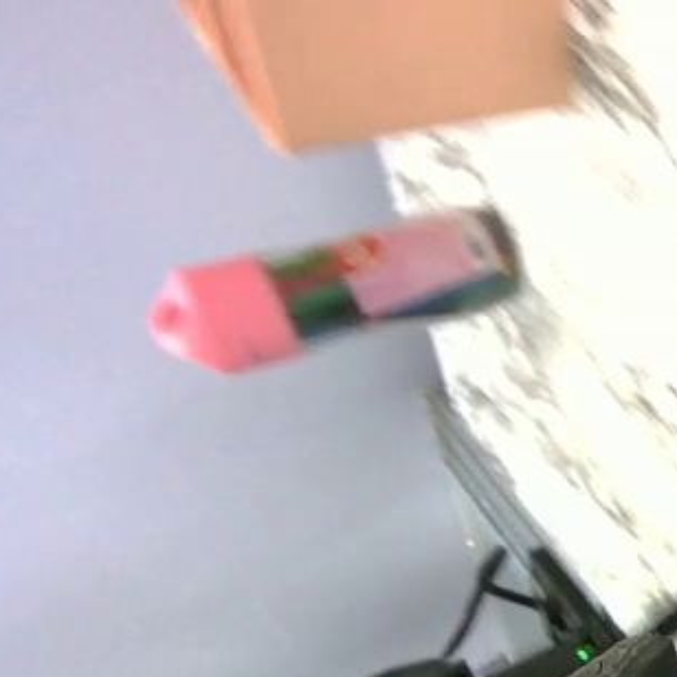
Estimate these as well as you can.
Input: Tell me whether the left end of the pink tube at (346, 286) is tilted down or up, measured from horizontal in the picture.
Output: down
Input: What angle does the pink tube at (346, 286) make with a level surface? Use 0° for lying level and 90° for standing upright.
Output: 89 deg
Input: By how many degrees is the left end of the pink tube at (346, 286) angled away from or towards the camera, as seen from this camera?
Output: towards the camera by 7 deg
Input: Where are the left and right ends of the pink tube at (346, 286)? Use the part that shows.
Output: (152, 333) and (516, 245)
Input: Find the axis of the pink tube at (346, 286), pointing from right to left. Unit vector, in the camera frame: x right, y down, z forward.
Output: x=-0.94, y=0.33, z=-0.10
